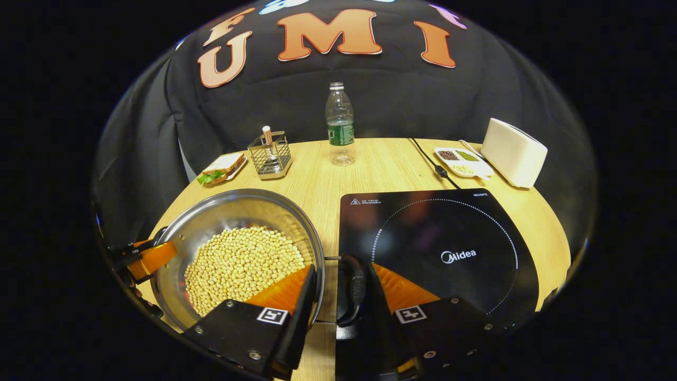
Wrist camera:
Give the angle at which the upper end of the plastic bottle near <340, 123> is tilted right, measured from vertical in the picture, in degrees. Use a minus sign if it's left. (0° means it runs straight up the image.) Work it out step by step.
Ends: upper <336, 82>; lower <344, 165>
Result: -5
